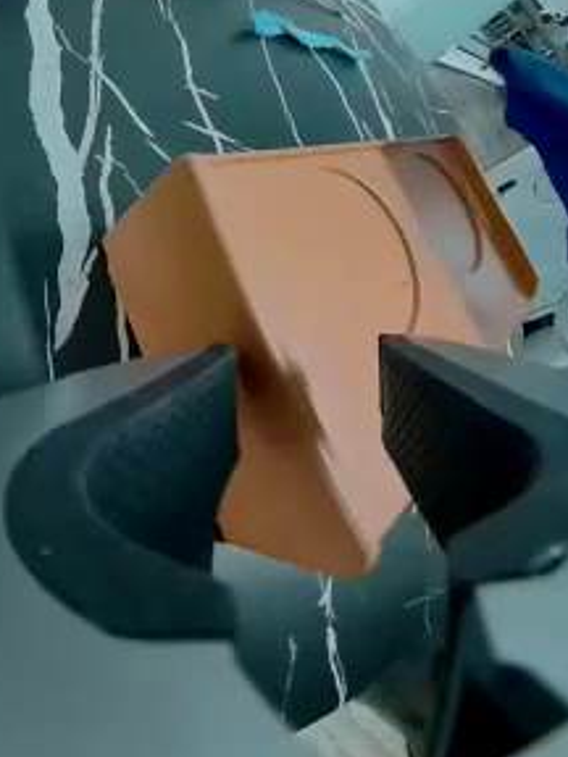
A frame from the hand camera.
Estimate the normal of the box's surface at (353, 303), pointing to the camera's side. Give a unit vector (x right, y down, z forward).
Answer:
x=0.62, y=-0.15, z=-0.77
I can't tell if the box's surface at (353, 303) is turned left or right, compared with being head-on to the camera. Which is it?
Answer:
right
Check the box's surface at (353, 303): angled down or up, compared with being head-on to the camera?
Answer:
up
